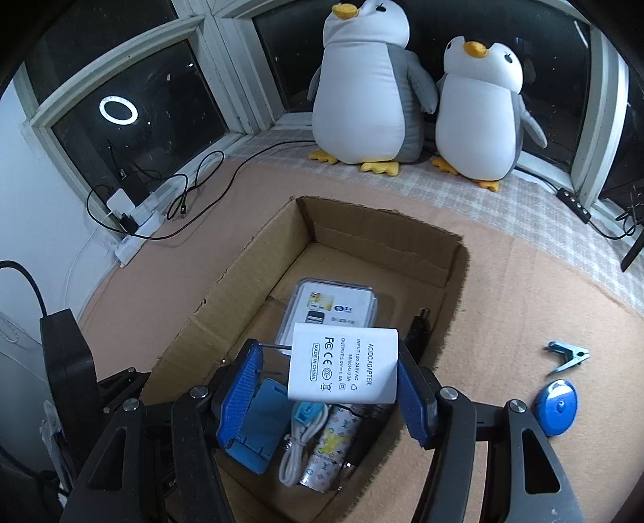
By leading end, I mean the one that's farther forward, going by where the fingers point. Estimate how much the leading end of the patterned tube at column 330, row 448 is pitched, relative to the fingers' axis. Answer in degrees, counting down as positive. -41
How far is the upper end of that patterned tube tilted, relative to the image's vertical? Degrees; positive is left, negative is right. -23
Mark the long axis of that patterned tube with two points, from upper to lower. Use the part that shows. column 348, row 405 and column 312, row 490
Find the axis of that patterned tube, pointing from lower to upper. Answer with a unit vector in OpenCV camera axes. [0.36, -0.73, 0.58]
